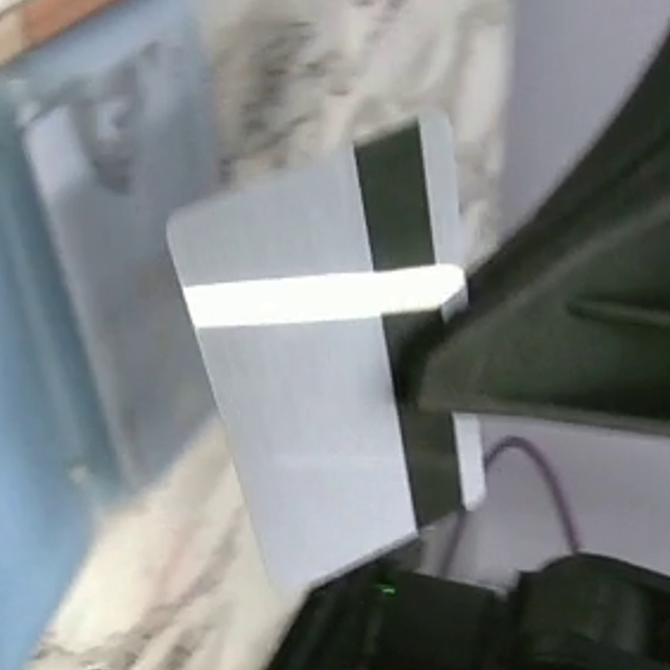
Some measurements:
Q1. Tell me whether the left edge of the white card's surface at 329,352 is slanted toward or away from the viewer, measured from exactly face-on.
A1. Toward the viewer

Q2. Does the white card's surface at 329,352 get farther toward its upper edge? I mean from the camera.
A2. No

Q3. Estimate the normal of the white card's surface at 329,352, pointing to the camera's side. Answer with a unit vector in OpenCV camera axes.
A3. (0.42, 0.24, -0.87)

